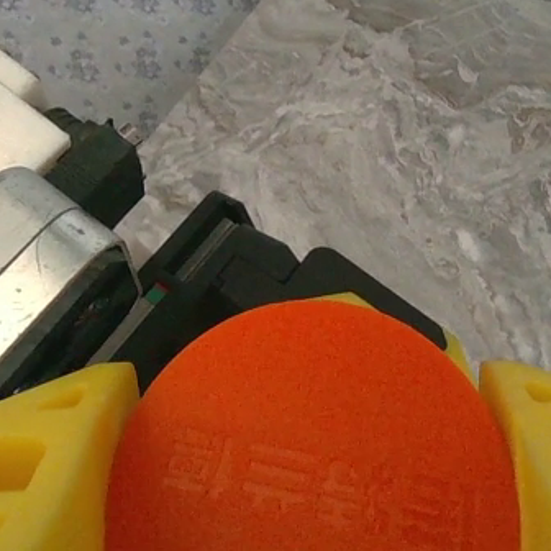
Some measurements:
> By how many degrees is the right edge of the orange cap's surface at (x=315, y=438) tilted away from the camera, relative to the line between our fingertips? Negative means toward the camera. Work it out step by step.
Normal (right, down, forward): (-0.04, -0.41, -0.91)
Line between the fingertips: (1.00, -0.02, -0.04)
Result: 0
